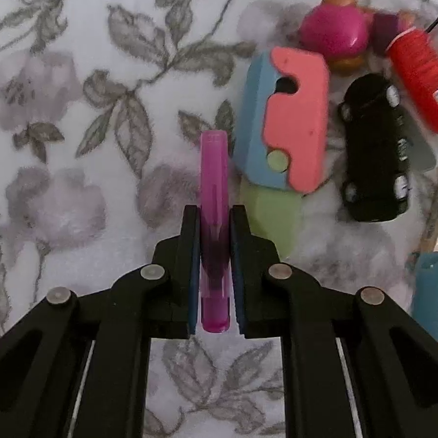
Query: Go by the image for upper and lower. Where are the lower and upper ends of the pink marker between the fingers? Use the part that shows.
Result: (215, 332) and (213, 130)
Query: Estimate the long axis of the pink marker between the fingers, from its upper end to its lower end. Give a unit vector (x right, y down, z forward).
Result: [0.01, 0.98, 0.18]
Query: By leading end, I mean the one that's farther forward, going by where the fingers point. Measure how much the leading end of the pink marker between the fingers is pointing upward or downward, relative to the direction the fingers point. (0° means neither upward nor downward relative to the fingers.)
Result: 69 deg up
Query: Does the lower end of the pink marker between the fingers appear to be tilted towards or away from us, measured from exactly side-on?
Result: away
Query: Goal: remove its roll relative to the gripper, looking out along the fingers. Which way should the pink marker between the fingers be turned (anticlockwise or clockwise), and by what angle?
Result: turn it 1 deg clockwise
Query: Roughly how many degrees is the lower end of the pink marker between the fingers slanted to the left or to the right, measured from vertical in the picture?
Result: 1 deg right
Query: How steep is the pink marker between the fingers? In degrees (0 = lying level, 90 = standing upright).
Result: 10 deg
